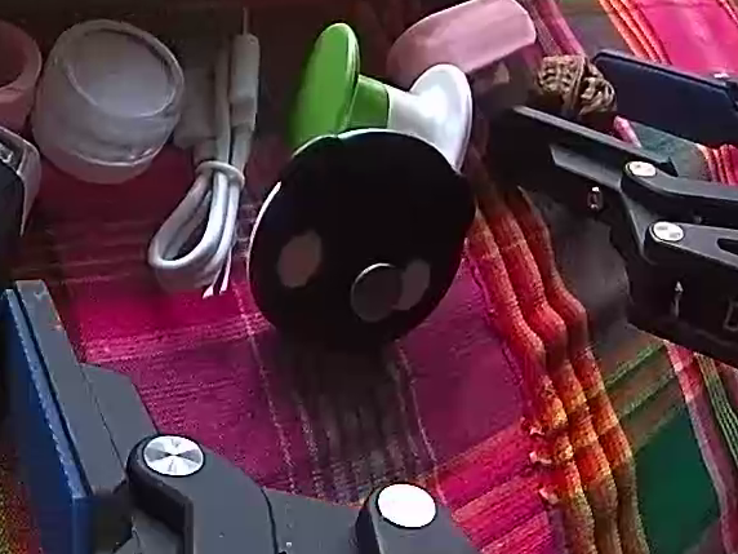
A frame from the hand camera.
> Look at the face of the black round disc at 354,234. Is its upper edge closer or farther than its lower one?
closer
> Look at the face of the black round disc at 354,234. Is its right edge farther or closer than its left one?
farther
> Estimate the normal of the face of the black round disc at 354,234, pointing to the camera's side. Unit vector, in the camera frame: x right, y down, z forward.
[0.46, 0.41, -0.79]
